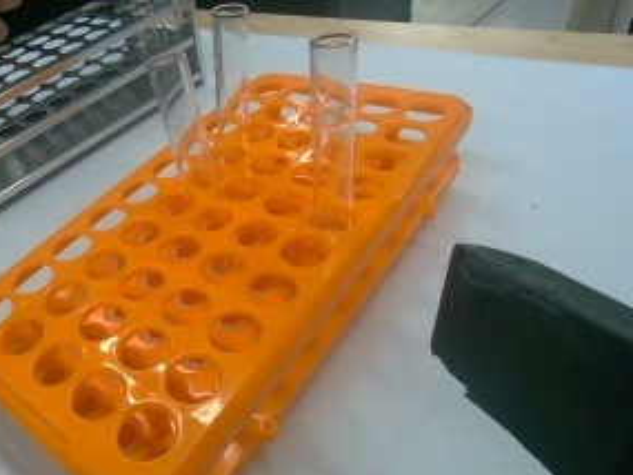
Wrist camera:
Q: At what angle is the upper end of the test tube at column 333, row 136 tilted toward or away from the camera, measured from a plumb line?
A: 6 degrees away
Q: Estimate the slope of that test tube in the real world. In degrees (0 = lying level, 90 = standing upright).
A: 84 degrees
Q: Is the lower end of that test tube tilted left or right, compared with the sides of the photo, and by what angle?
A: 1 degree left
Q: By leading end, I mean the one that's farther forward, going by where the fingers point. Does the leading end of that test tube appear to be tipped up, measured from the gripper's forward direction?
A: no
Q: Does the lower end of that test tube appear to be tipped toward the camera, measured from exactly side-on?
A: no
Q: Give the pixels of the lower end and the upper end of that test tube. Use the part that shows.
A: column 332, row 229 and column 334, row 34
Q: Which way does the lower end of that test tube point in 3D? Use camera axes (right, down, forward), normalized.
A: (0.01, 0.81, 0.58)
